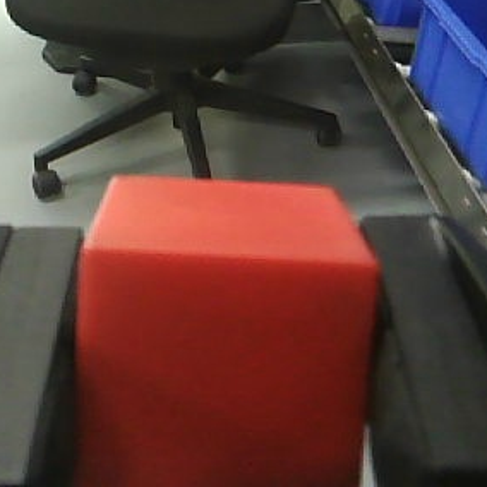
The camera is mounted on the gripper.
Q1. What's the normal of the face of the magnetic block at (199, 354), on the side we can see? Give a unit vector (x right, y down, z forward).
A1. x=0.09, y=0.48, z=-0.87

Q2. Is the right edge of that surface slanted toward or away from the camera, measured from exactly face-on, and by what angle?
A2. away by 3 degrees

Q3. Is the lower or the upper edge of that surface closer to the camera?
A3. upper

